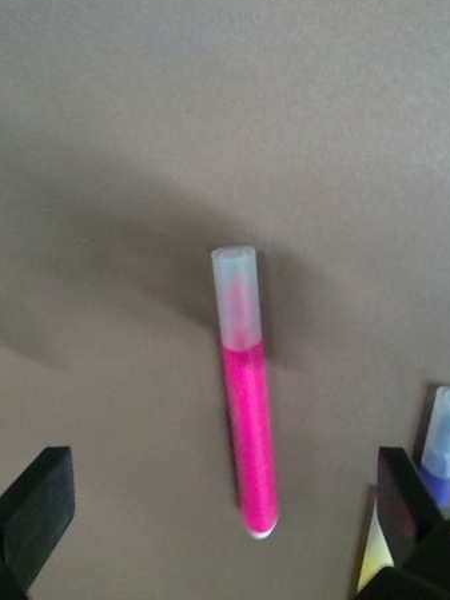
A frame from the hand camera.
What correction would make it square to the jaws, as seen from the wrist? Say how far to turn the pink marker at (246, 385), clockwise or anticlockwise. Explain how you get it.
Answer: Ends: lower (263, 537); upper (231, 246)
Axis, upper to lower (right, down, forward): (0.11, 0.91, 0.40)
Fingers: (0.07, -0.12, 0.99)
Result: Turn it 4 deg clockwise.
